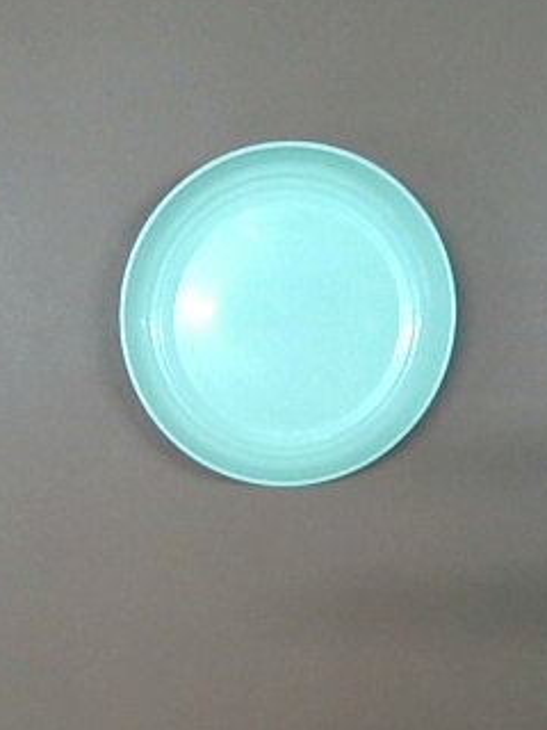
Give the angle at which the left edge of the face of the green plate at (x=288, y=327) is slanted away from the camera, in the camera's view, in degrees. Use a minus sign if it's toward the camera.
-2
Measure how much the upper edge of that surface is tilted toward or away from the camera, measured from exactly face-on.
3° away
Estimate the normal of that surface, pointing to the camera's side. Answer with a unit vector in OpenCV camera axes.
(0.02, -0.01, -1.00)
